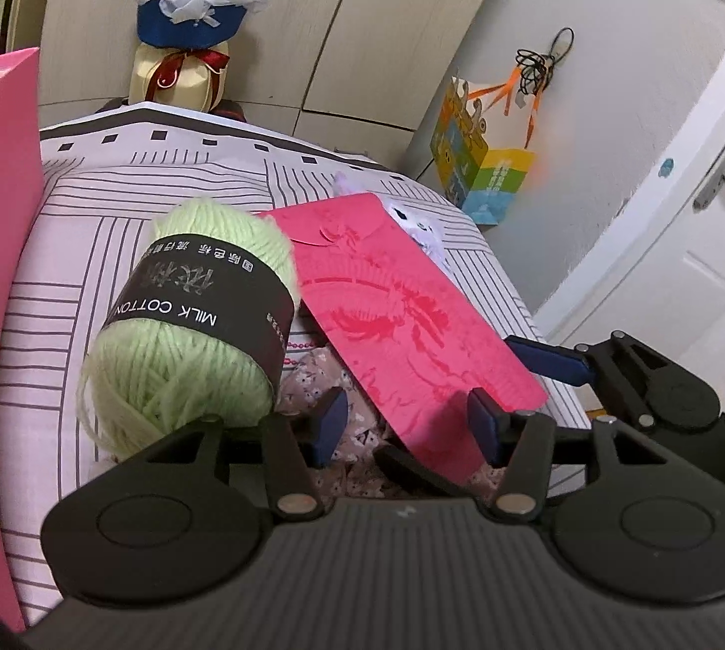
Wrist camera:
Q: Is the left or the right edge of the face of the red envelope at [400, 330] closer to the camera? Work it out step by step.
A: Normal (right, down, forward): [0.28, -0.54, -0.79]
Result: The left edge
